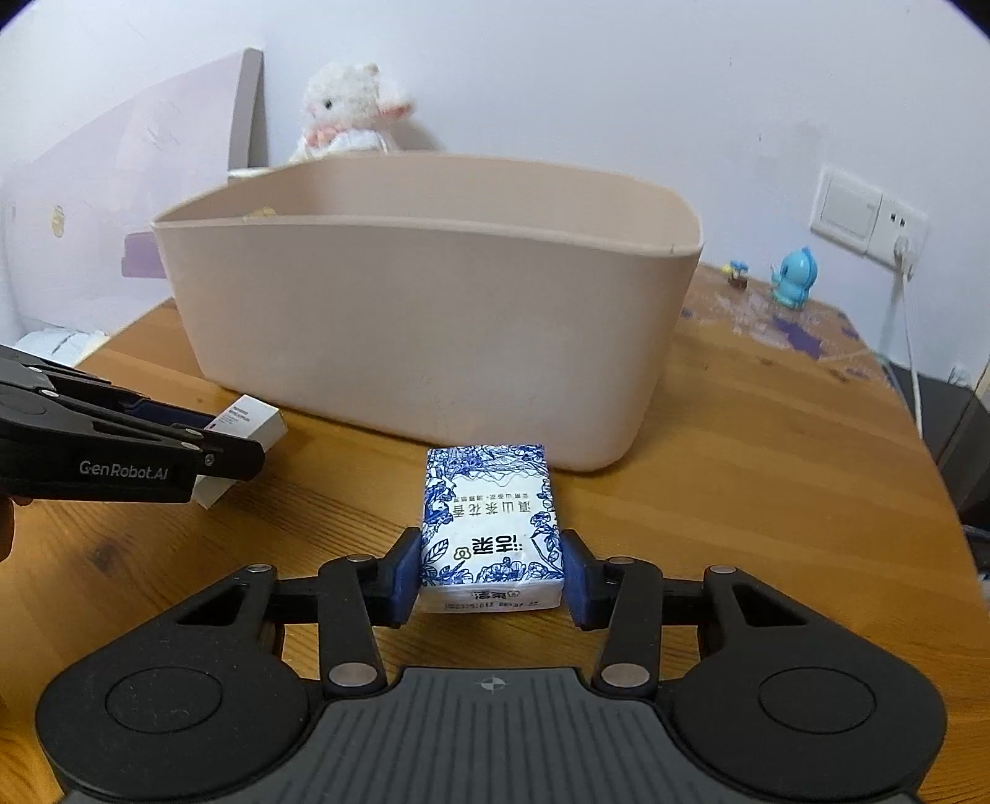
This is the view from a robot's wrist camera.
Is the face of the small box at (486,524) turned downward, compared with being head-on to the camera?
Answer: No
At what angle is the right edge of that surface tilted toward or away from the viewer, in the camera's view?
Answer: Toward the viewer by 5 degrees
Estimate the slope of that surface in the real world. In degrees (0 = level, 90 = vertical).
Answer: 6 degrees
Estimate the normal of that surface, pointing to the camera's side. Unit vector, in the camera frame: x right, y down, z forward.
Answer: x=-0.05, y=-0.77, z=-0.64
